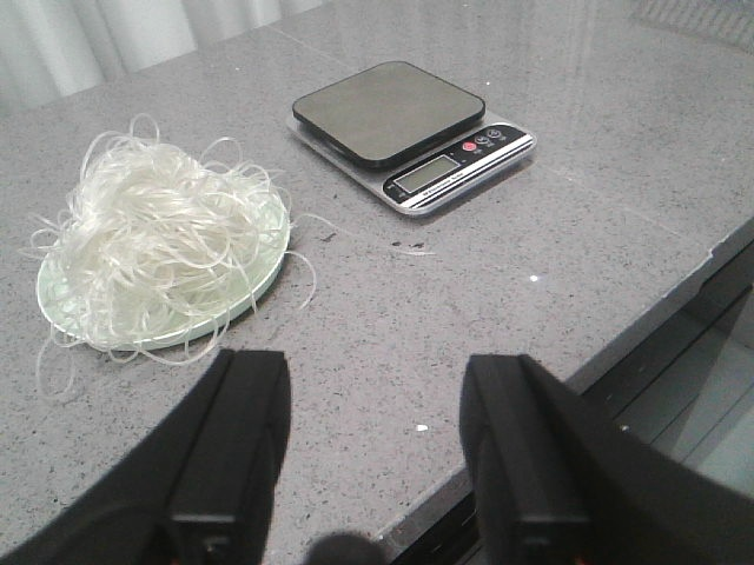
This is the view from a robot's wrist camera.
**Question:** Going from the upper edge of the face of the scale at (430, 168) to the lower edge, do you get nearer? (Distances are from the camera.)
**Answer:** yep

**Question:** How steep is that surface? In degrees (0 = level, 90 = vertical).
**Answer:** 7 deg

